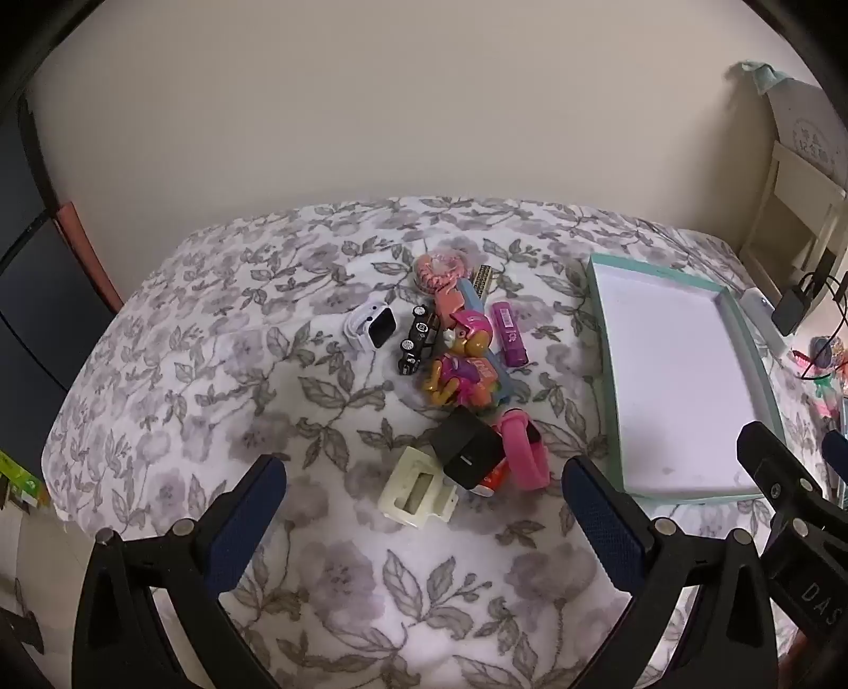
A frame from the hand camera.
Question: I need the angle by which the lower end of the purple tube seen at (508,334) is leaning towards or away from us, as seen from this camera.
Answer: towards by 39°

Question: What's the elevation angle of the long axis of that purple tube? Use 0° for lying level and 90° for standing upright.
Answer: 1°

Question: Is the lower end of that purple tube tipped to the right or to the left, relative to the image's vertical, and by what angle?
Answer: right by 17°

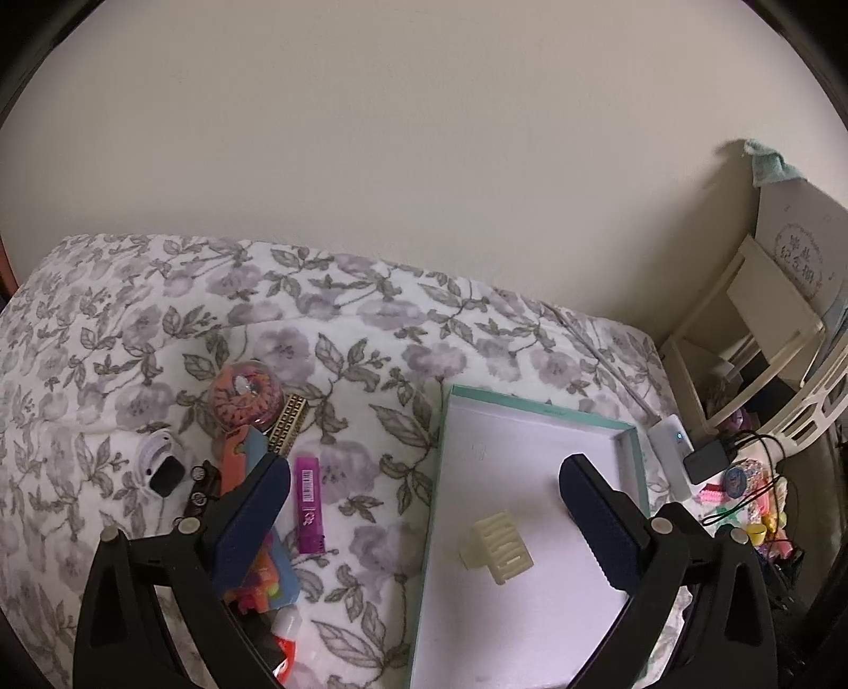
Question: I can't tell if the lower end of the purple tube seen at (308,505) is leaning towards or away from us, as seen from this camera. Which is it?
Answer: towards

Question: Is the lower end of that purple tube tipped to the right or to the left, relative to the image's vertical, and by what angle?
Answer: right by 5°

